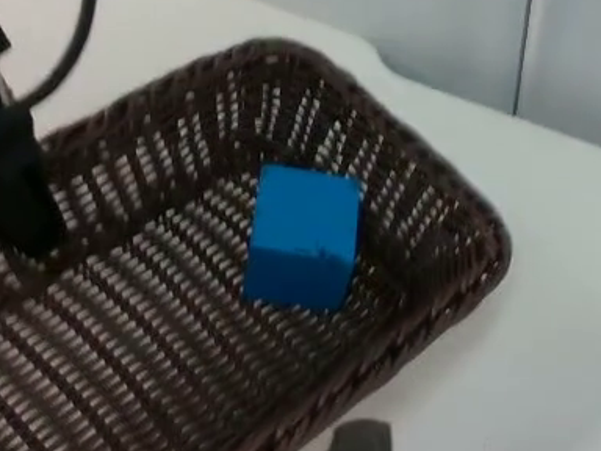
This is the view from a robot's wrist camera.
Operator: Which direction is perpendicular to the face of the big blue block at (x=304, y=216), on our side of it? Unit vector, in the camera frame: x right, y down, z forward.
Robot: (-0.01, -0.67, -0.74)
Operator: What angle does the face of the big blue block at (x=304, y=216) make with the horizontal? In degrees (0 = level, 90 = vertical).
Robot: 2 degrees
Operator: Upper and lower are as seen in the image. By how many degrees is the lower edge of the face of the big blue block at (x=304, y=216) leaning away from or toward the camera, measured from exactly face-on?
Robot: 43 degrees toward the camera
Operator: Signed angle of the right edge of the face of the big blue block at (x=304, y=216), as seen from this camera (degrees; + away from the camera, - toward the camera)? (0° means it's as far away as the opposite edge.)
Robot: 0
